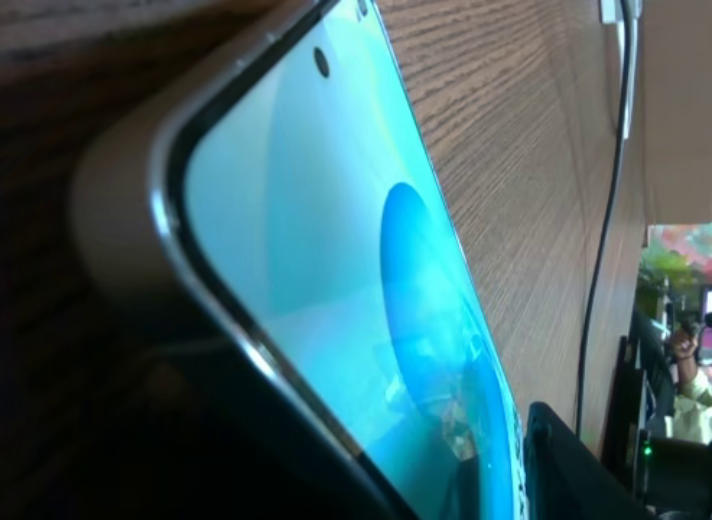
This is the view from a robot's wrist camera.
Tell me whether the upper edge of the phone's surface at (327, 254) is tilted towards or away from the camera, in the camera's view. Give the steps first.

Normal (right, down, forward): x=0.81, y=-0.13, z=-0.57
Result: away

